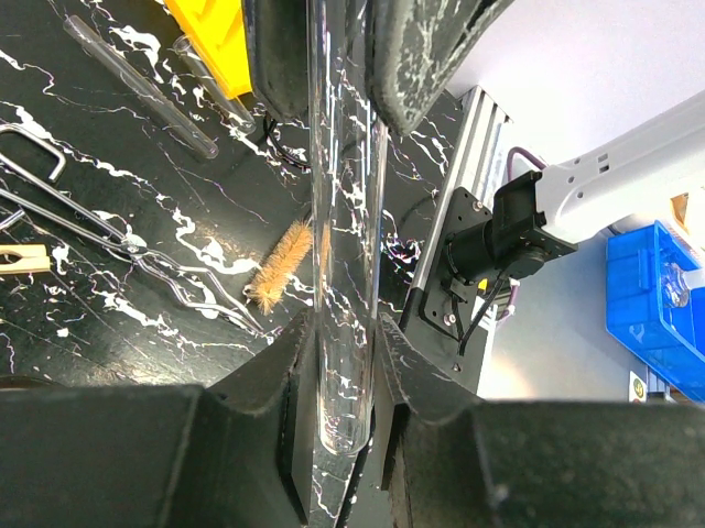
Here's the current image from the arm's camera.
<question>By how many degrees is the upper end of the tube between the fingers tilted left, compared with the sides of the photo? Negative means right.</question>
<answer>1</answer>
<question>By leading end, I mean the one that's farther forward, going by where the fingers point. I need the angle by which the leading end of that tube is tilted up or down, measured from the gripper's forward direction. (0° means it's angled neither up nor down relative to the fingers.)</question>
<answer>up by 70°</answer>
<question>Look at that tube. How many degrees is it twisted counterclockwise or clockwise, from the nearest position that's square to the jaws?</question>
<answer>counterclockwise by 1°</answer>
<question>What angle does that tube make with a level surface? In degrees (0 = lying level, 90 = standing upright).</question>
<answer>38°</answer>
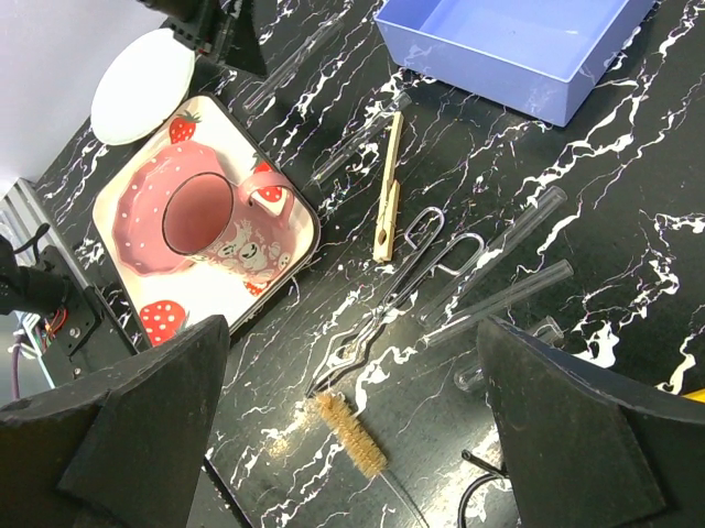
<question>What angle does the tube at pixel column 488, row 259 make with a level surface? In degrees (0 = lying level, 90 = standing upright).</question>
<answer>0°</answer>
